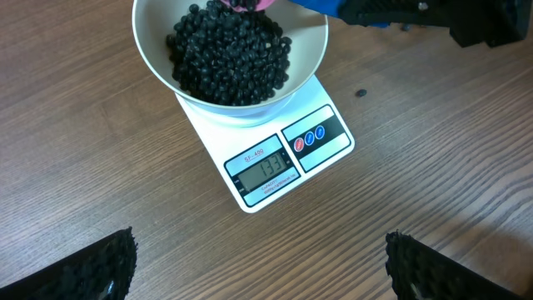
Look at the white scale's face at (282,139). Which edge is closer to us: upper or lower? Lower.
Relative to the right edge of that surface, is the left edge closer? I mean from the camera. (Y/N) Y
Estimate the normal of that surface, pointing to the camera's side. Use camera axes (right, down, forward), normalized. x=0.18, y=-0.11, z=-0.98
